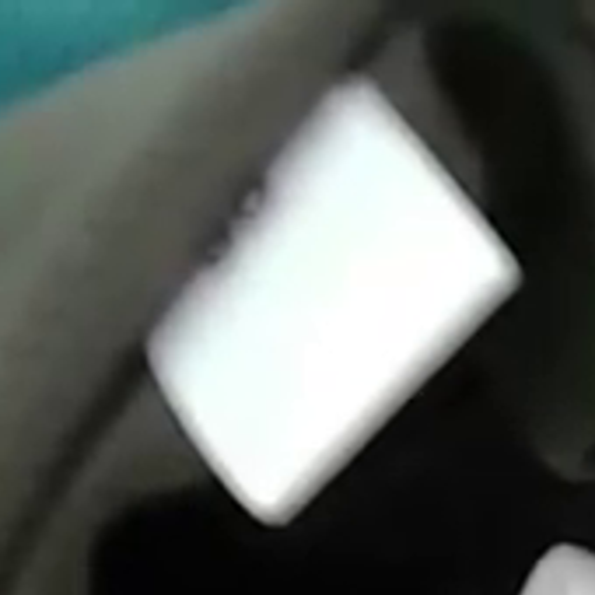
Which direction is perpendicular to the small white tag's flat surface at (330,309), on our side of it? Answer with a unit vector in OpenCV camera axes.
(-0.45, -0.42, -0.79)
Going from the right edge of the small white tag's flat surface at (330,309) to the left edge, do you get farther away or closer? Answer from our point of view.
Farther away
